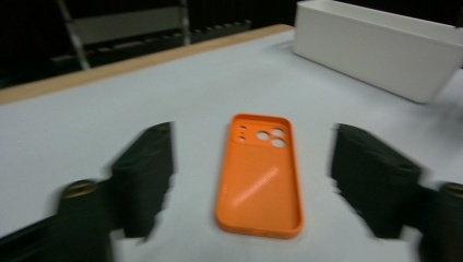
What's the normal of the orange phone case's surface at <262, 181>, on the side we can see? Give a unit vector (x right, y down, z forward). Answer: [0.05, -0.76, -0.65]
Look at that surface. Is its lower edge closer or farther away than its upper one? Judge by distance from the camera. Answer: closer
